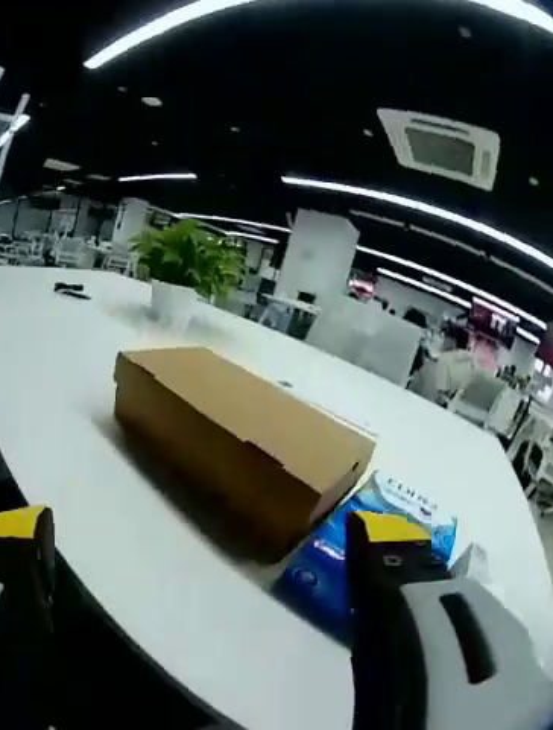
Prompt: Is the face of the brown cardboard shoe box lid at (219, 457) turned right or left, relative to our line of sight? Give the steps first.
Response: Normal (right, down, forward): [-0.51, 0.10, -0.86]
Result: Left

